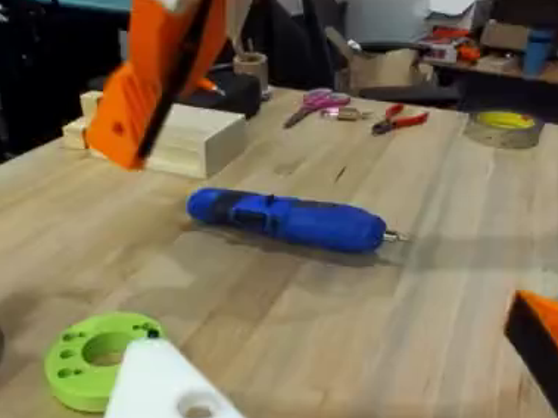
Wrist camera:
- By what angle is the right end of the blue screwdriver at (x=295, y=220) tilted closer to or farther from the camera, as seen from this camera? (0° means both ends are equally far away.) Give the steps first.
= Ends: right (x=405, y=240); left (x=187, y=201)
Axis, left to right (right, down, forward): [0.93, 0.16, -0.32]
Result: 18 degrees closer
